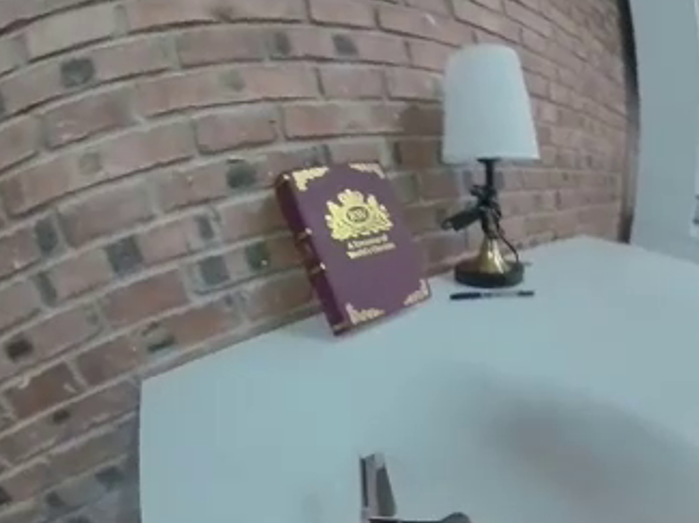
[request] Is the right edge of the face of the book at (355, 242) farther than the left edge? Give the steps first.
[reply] Normal (right, down, forward): (0.44, -0.31, -0.84)
Result: Yes.
